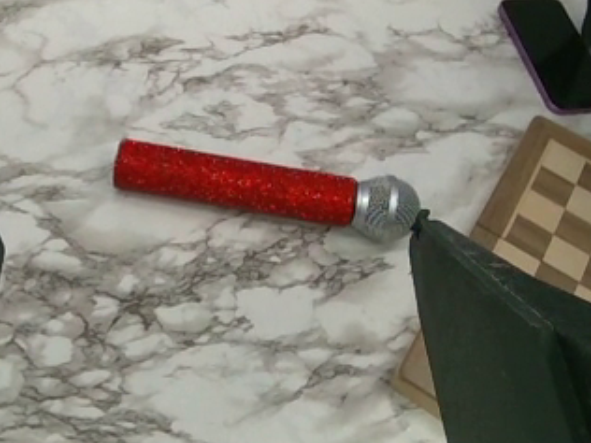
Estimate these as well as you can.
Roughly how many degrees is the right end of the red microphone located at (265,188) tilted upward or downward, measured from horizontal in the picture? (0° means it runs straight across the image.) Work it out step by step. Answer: Ends: right (418,215); left (115,162)
Result: down by 10 degrees
